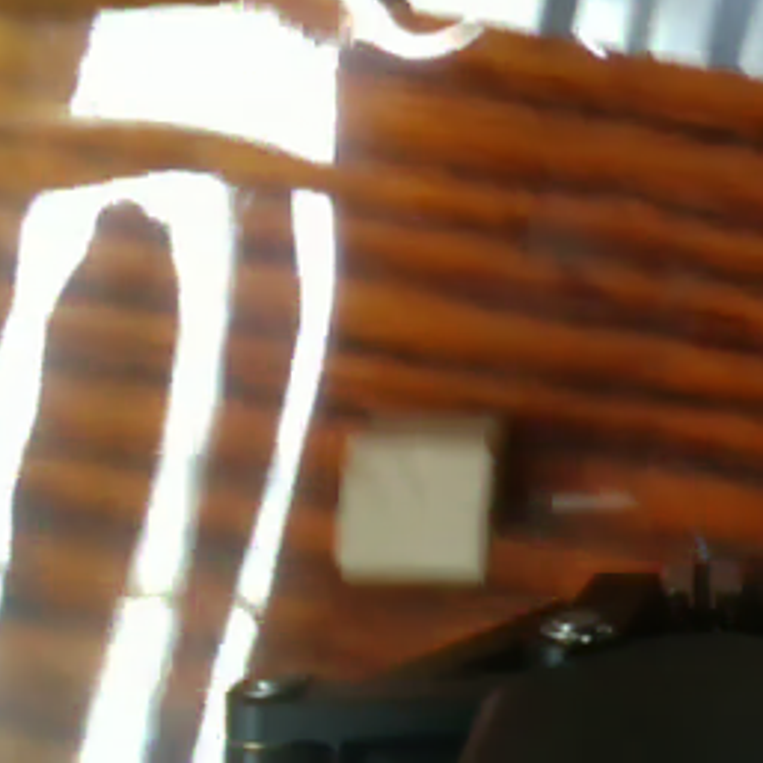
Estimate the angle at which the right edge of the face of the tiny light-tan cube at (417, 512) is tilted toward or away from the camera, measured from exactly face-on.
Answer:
toward the camera by 17°
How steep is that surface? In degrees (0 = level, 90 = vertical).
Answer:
5°
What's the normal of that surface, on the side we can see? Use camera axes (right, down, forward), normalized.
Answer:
[-0.32, 0.07, -0.94]
